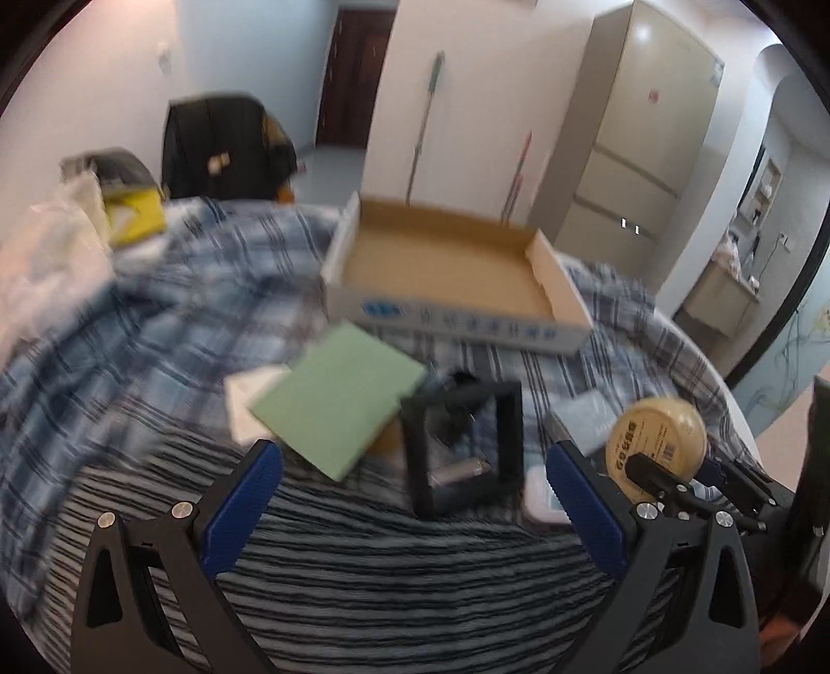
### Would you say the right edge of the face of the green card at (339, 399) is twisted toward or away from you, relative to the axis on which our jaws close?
away from me

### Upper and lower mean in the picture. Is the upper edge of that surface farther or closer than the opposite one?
farther

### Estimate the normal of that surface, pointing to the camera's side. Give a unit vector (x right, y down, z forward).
[0.19, -0.69, -0.70]

